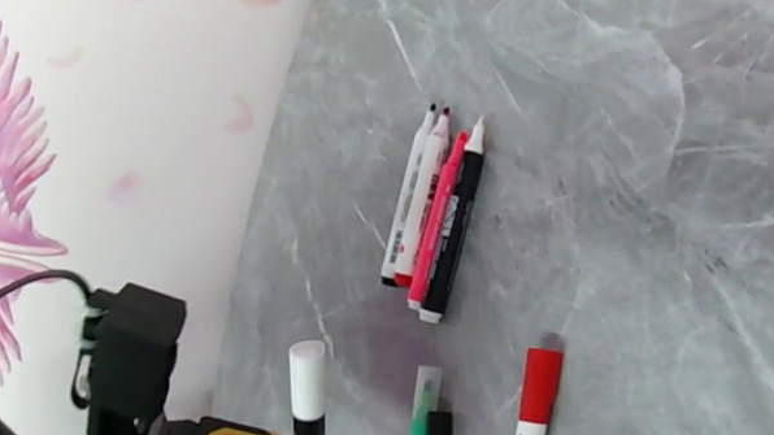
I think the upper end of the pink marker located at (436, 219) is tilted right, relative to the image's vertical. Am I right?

yes

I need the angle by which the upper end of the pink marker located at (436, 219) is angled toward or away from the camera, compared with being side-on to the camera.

6 degrees away

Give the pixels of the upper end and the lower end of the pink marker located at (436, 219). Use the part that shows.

(461, 131) and (412, 308)

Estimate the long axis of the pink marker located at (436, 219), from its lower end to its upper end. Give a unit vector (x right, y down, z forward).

(0.27, -0.96, 0.08)

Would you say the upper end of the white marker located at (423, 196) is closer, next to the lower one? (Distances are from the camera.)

no

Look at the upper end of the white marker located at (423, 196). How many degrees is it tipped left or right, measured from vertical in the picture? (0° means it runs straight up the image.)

15 degrees right

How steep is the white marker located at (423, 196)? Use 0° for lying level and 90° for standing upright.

1 degree

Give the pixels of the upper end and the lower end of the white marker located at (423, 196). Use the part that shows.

(447, 108) and (398, 285)

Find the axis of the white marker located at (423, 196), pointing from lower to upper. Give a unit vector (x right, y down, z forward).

(0.26, -0.96, 0.10)

